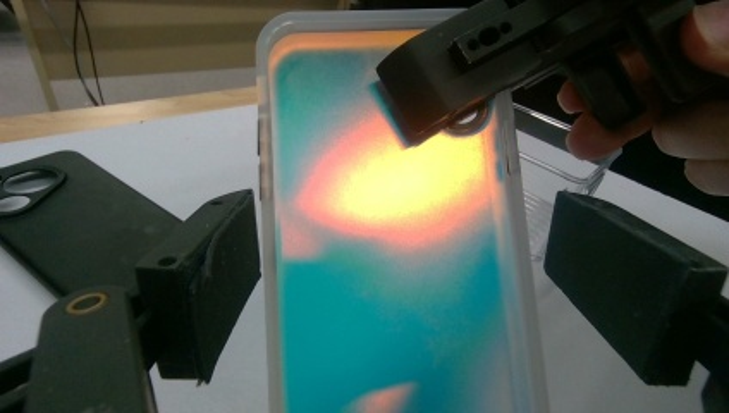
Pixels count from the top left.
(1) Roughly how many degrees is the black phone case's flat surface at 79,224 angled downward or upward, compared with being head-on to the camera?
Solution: 52 deg upward
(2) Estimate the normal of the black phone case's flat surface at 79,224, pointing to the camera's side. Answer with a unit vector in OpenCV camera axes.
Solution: (0.16, -0.79, -0.59)
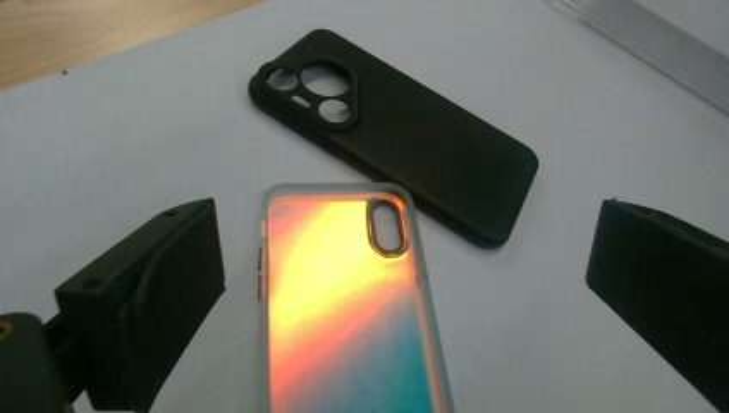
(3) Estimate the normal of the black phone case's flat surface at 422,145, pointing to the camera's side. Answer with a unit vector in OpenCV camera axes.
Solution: (0.20, -0.47, -0.86)
